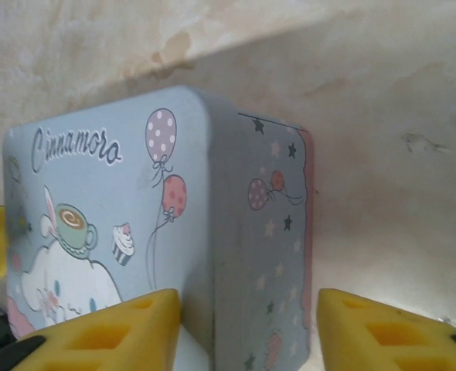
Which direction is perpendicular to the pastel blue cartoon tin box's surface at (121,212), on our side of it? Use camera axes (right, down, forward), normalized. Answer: (-0.63, 0.04, -0.78)
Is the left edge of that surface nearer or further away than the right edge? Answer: Further away.
